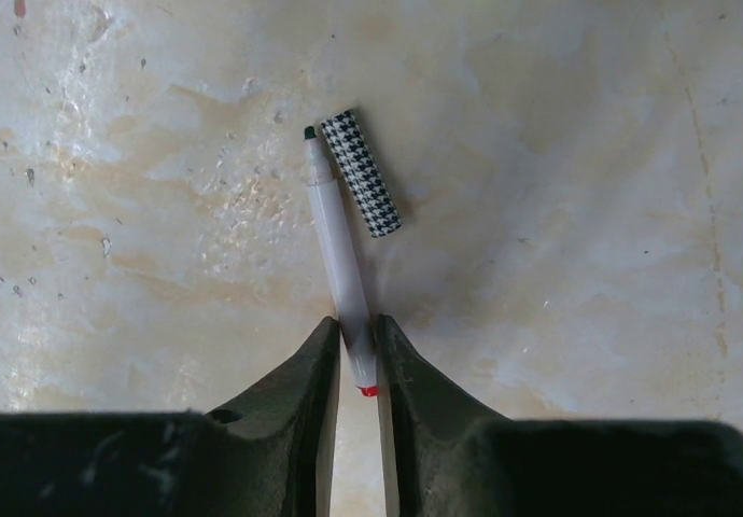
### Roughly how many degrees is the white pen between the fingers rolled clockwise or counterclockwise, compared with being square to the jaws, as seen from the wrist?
counterclockwise by 13°

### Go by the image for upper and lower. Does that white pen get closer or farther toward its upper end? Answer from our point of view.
closer

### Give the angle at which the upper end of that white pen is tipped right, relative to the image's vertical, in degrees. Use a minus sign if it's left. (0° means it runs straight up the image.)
-13

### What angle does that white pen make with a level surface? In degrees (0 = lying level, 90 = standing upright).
1°

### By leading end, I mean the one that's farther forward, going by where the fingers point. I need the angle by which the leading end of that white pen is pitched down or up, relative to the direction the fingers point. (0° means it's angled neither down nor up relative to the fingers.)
up by 60°

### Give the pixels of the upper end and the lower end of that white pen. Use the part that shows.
(309, 126) and (371, 396)

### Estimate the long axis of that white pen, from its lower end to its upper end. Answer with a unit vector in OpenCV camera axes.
x=-0.19, y=-0.93, z=-0.32

